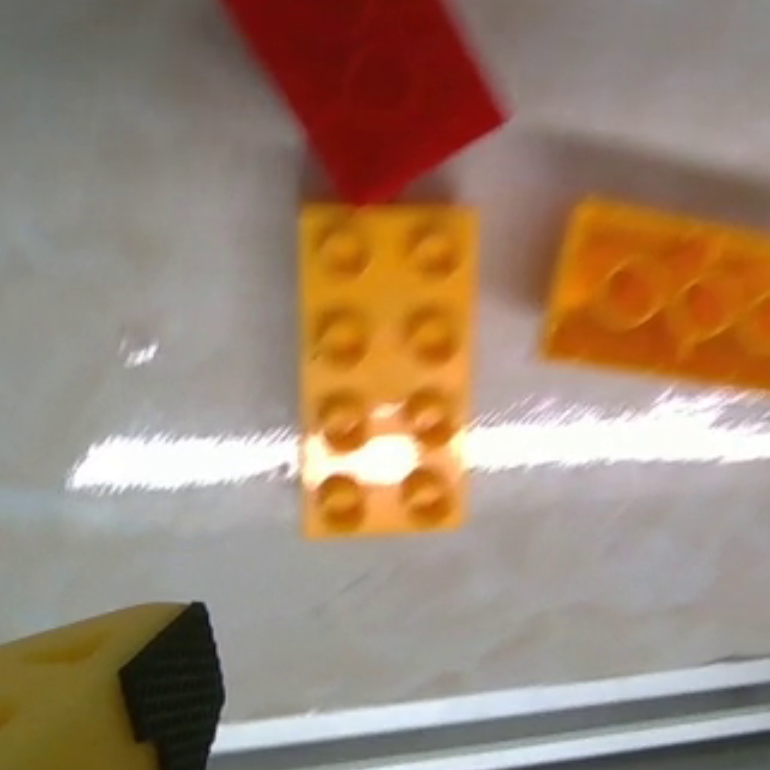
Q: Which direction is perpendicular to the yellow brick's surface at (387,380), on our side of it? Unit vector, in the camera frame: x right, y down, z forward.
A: x=0.12, y=0.33, z=-0.94
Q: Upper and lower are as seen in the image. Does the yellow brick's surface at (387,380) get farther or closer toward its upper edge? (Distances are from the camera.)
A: Closer
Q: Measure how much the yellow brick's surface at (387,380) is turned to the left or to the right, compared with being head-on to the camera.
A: Right by 8 degrees
